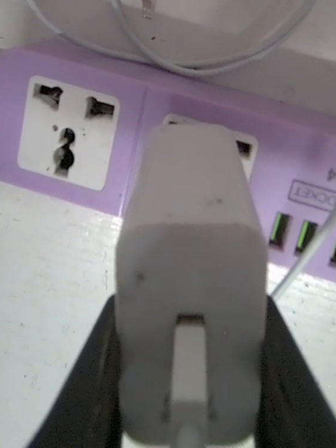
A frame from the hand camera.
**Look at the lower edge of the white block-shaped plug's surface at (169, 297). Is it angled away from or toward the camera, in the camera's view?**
Away

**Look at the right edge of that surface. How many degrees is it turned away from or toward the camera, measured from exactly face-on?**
Toward by 4 deg

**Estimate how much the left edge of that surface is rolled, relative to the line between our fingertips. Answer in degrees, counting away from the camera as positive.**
2

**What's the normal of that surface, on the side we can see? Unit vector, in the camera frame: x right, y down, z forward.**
[-0.07, 0.47, -0.88]

